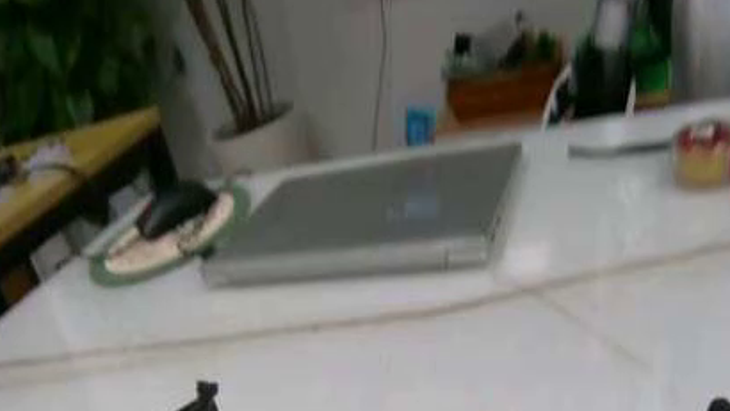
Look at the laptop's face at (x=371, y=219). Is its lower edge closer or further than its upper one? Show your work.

Normal (right, down, forward): x=-0.27, y=-0.89, z=-0.38
Result: closer

